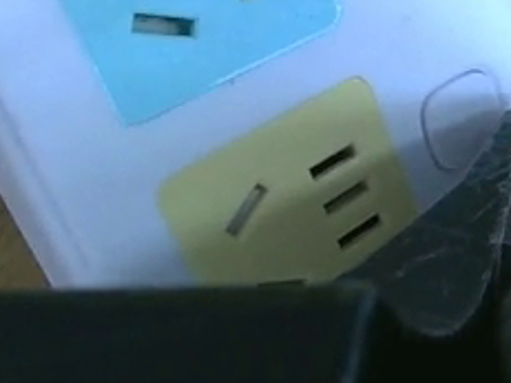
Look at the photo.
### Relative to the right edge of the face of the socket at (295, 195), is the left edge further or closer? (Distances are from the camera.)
closer

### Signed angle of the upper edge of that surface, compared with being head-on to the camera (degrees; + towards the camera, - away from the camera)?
14

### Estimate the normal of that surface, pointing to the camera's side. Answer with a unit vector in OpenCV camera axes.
[0.48, 0.20, -0.85]

